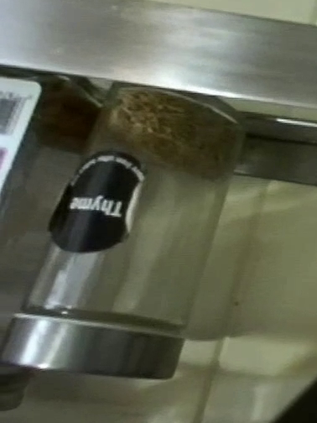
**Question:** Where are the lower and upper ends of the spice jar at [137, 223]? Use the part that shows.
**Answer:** [86, 372] and [183, 88]

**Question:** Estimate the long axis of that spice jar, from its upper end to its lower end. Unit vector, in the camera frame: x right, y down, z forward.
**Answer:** x=-0.25, y=0.95, z=-0.21

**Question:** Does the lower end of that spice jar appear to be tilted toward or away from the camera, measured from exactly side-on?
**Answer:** toward the camera

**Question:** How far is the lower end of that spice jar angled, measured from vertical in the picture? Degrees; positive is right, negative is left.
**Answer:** -19

